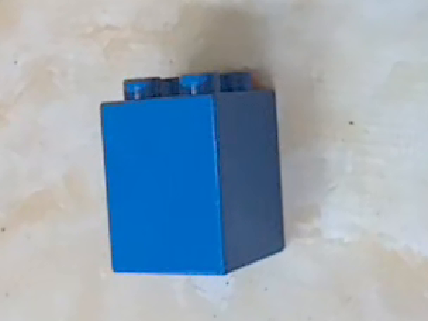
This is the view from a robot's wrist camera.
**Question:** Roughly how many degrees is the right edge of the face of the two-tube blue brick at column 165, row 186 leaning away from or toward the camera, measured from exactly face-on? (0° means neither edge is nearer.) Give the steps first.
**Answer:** Normal (right, down, forward): [-0.48, 0.09, -0.87]
Result: toward by 32 deg

